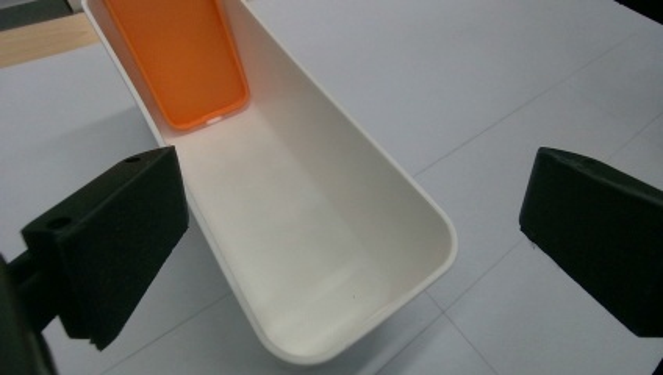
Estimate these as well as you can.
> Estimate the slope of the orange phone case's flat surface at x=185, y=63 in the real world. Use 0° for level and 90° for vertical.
63°
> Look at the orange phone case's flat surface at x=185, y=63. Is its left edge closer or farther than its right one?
closer
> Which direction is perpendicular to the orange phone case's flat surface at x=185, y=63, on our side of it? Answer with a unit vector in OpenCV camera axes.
[0.52, 0.41, -0.75]
